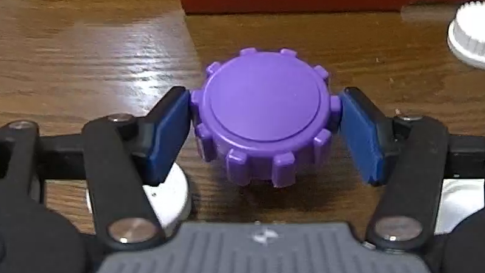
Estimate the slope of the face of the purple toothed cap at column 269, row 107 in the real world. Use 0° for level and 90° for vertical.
10°.
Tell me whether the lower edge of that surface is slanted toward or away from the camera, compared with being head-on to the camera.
Toward the camera.
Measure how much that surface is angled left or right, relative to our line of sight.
0°.
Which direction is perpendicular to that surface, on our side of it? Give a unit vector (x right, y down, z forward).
x=-0.05, y=-0.46, z=-0.88
